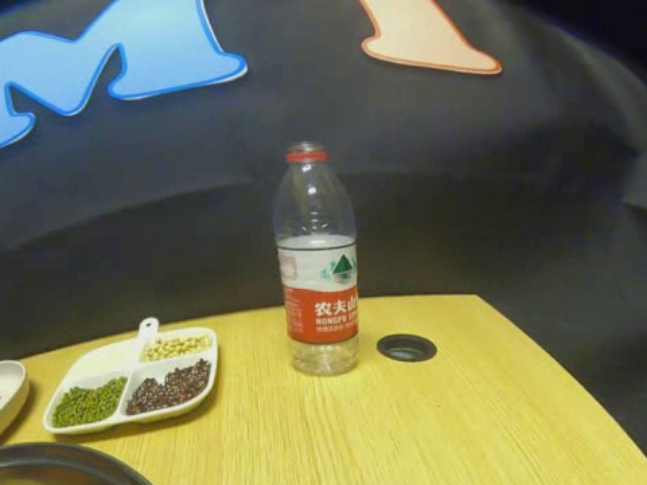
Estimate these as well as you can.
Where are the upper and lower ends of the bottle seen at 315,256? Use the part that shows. 300,142 and 326,374
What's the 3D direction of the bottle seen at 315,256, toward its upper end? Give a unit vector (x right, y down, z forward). [-0.07, -1.00, -0.06]
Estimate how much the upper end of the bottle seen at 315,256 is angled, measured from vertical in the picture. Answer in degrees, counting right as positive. -6
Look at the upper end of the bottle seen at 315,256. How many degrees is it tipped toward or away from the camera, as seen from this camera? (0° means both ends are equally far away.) Toward the camera by 6°
